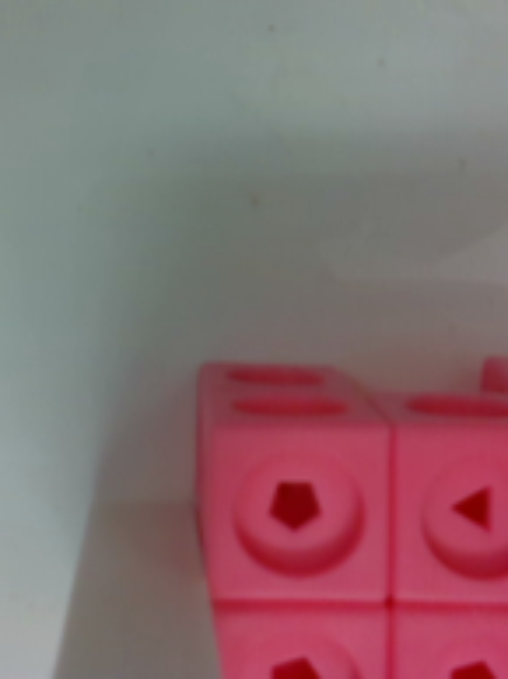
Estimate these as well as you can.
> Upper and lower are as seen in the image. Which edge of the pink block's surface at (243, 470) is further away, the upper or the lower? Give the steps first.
Normal (right, down, forward): [0.11, 0.11, -0.99]
Result: Lower
